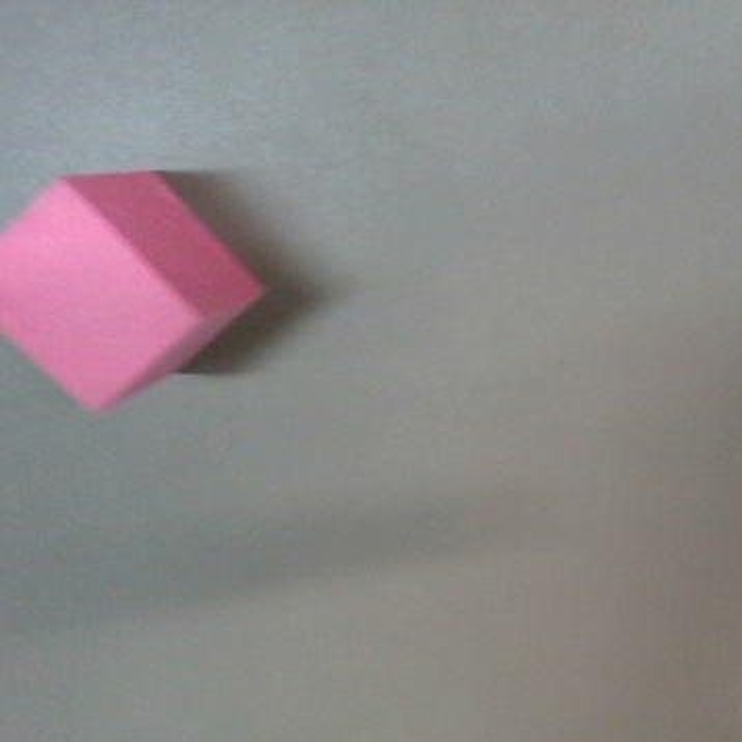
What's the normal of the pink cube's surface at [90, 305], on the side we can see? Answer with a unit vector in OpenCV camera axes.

(-0.27, 0.27, -0.92)

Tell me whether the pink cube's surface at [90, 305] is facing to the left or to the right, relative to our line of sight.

left

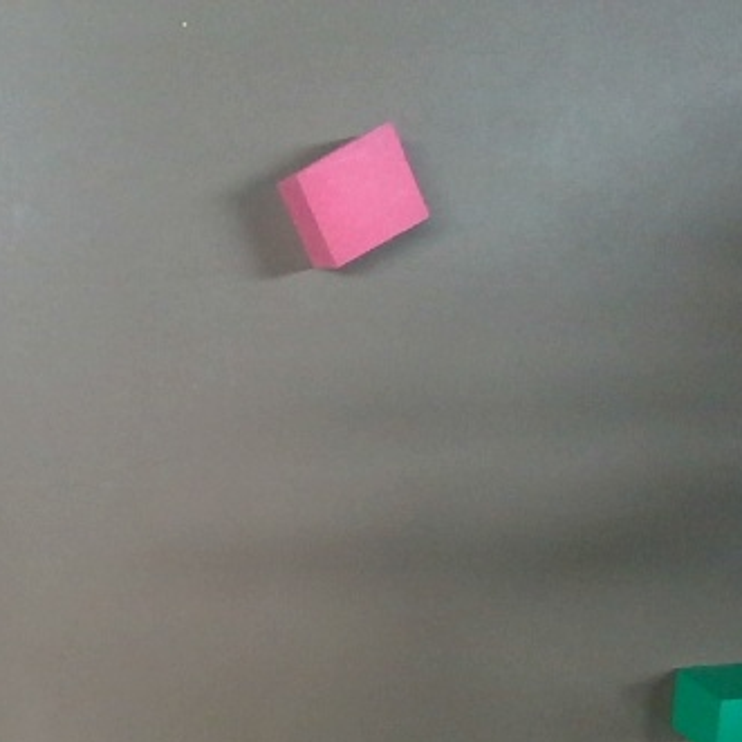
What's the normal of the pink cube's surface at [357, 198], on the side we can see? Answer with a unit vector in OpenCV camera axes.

(0.28, 0.13, -0.95)

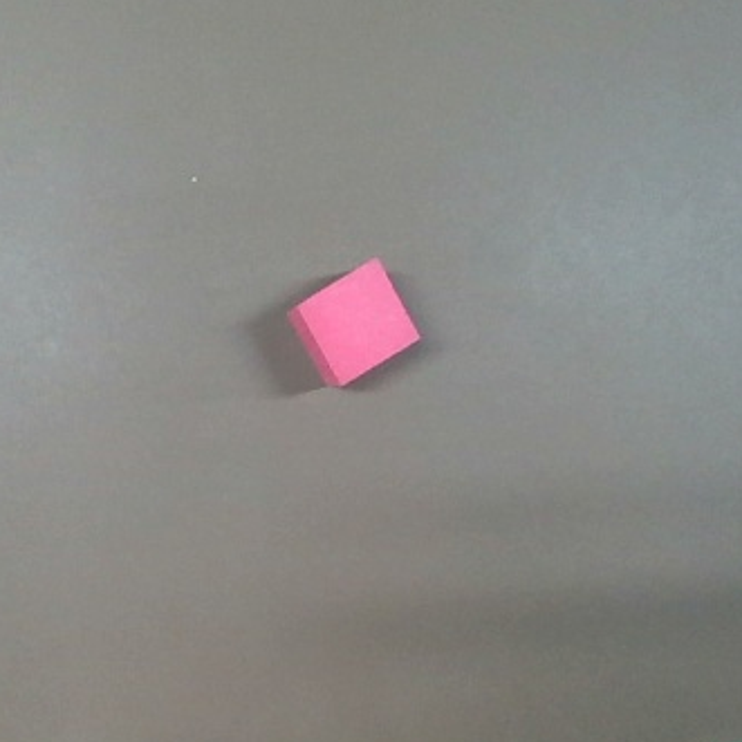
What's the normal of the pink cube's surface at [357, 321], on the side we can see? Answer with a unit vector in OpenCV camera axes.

(0.19, -0.01, -0.98)

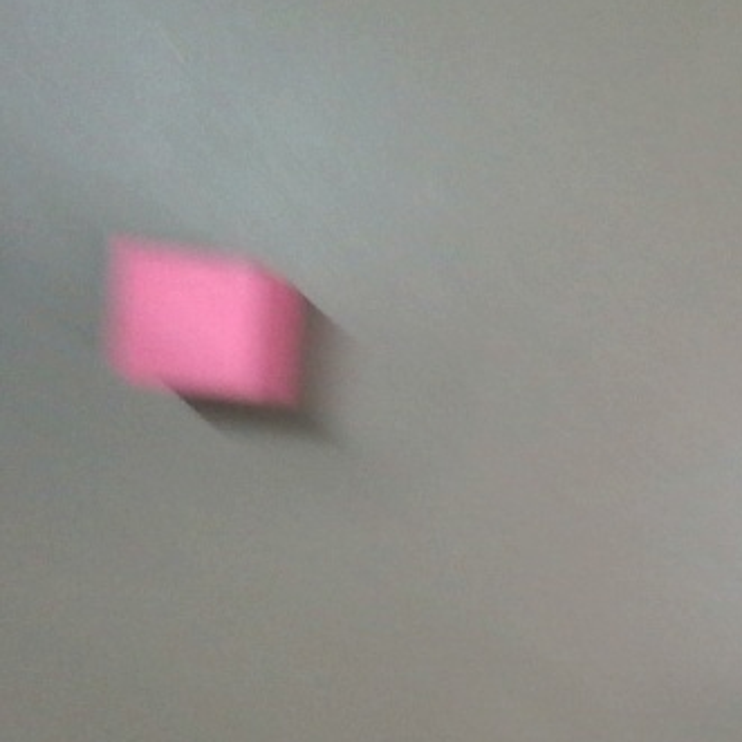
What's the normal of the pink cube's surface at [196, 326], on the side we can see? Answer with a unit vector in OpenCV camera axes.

(-0.19, -0.06, -0.98)

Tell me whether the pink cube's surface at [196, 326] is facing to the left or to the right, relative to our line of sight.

left

